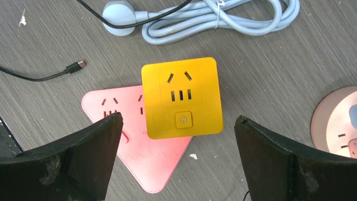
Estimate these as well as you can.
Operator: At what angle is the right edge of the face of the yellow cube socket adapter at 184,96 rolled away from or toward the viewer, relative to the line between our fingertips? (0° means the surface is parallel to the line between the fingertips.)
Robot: 4 degrees toward the viewer
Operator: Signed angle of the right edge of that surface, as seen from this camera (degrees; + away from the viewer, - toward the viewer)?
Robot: -3
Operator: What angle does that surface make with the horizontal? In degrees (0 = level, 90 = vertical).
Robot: 6 degrees
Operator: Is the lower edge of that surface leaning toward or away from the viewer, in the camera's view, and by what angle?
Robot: 2 degrees toward the viewer
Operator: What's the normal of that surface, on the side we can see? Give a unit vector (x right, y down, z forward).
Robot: (-0.08, -0.02, -1.00)
